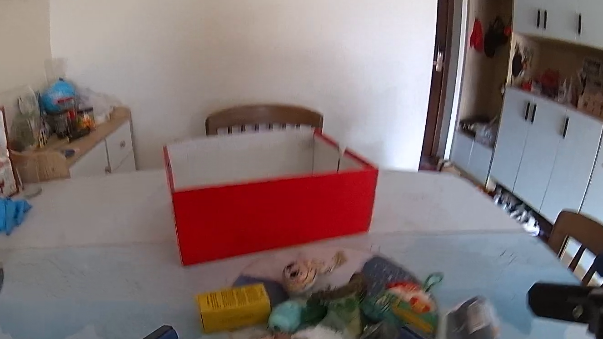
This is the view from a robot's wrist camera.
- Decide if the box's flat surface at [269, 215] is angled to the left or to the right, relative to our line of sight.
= Right.
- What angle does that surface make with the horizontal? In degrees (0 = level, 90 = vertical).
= 86 deg.
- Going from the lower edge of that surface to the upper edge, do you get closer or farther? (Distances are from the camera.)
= Closer.
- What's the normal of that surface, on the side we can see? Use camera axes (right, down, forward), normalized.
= x=0.38, y=0.39, z=-0.84
